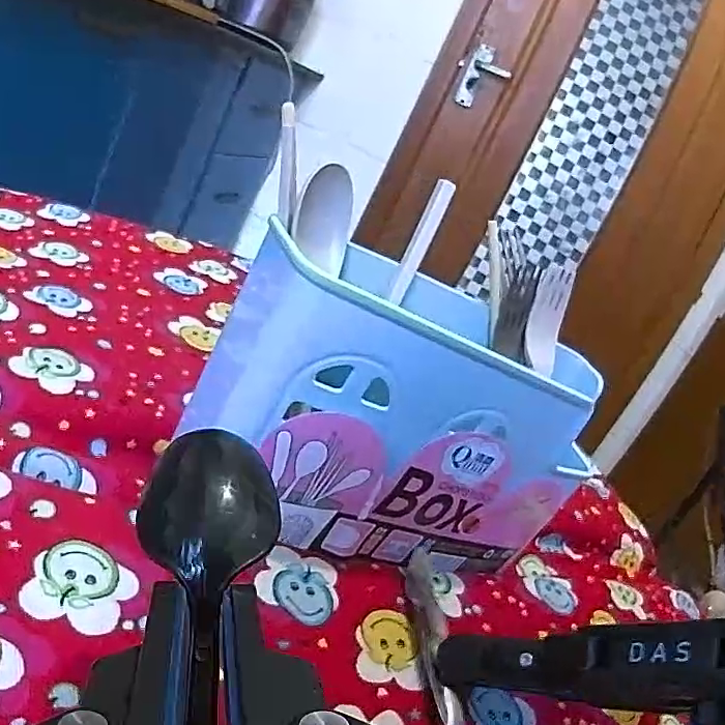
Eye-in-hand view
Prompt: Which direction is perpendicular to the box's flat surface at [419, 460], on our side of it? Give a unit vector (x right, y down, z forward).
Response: x=0.31, y=0.52, z=-0.79

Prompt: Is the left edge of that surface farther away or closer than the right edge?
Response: closer

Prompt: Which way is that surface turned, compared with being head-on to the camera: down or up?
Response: down

